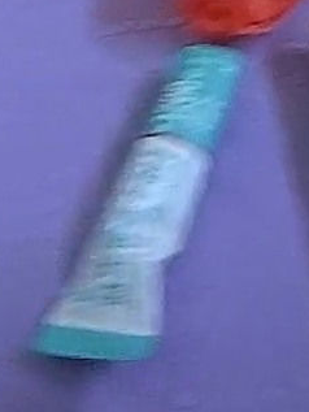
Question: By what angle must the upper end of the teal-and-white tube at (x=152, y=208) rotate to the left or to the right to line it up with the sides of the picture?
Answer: turn it to the left by 22°

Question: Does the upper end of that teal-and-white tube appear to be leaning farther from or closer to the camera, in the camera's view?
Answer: farther from the camera

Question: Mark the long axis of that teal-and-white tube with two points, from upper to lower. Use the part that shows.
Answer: (x=215, y=40) and (x=83, y=373)

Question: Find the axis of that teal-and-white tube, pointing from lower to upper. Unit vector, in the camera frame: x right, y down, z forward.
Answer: [0.31, -0.82, 0.47]

